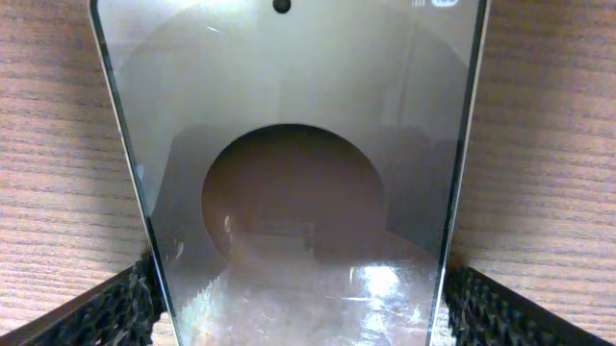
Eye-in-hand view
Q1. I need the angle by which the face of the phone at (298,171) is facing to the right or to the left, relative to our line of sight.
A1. To the left by 3 deg

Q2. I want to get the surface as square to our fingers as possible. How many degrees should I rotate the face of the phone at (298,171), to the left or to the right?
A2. 0 deg

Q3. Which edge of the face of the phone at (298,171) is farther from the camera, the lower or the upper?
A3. The lower edge

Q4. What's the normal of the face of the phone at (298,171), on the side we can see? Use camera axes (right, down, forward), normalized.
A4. [-0.02, 0.38, -0.93]

